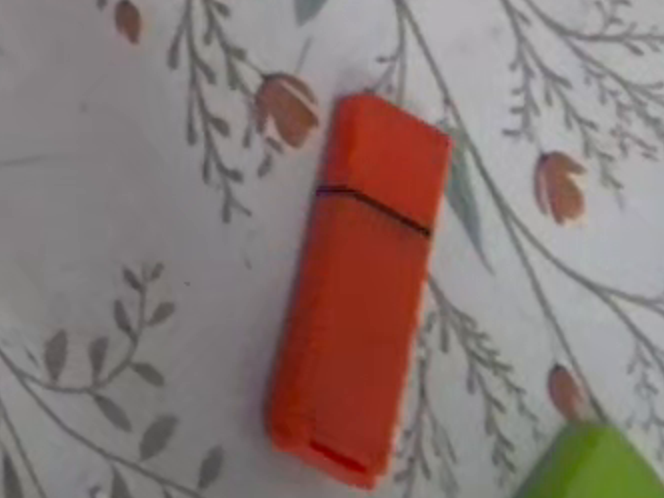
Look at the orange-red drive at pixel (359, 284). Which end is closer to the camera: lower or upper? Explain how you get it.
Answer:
Ends: lower (326, 476); upper (391, 98)
Axis, upper to lower (right, down, forward): (-0.22, 0.94, -0.25)
Result: Lower.
